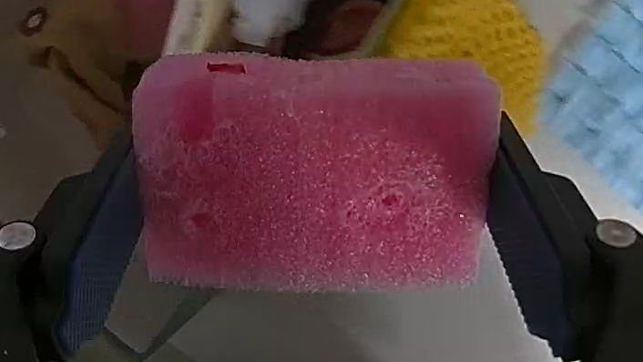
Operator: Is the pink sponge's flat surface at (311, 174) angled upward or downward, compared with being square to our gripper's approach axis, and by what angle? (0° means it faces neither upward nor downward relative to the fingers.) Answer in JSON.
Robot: {"direction": "up", "degrees": 10}
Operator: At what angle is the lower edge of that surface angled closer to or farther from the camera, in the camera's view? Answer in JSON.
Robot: {"direction": "farther", "degrees": 25}
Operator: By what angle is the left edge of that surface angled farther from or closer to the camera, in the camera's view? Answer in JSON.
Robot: {"direction": "farther", "degrees": 5}
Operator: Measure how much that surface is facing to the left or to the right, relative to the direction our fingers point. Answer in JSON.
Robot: {"direction": "left", "degrees": 5}
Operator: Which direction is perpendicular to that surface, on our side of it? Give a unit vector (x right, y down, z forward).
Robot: x=-0.06, y=0.43, z=-0.90
